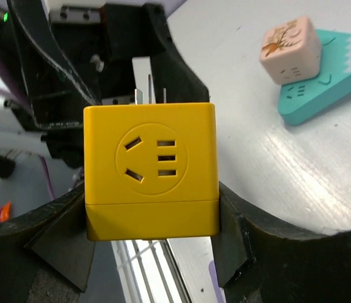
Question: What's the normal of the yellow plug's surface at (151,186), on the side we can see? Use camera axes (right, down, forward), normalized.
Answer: (0.09, -0.02, -1.00)

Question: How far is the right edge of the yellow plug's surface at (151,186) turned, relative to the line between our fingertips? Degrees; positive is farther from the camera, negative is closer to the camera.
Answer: 3

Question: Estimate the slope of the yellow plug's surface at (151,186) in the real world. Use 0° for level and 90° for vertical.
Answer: 43 degrees

